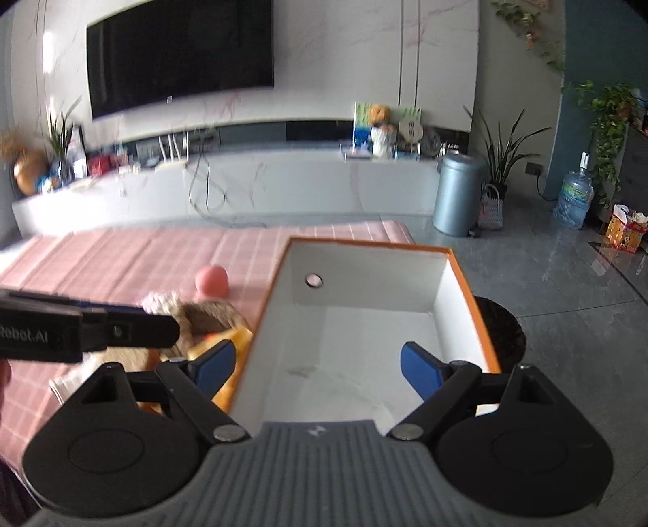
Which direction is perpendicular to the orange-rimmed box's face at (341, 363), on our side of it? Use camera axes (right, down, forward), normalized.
x=0.00, y=-0.83, z=-0.55
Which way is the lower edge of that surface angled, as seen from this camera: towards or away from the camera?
Towards.
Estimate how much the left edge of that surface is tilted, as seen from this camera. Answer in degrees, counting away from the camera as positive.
-3
